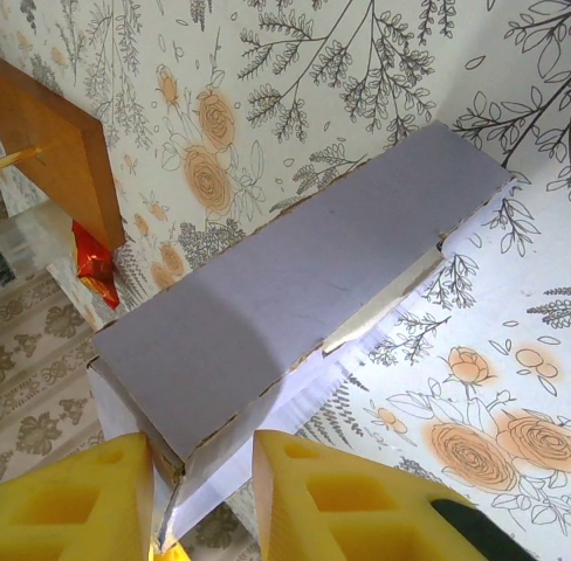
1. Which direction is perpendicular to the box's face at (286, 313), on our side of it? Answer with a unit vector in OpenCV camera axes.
x=0.25, y=-0.54, z=-0.80
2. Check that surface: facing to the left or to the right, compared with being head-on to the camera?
To the right
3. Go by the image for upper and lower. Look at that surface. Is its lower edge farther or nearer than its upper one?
Nearer
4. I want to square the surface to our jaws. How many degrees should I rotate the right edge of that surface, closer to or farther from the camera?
Turn it closer to the camera by 6 degrees
